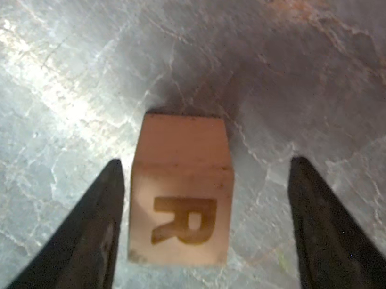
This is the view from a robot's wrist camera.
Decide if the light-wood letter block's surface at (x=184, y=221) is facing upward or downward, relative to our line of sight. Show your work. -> Normal (right, down, forward): x=0.04, y=0.54, z=-0.84
Result: Down
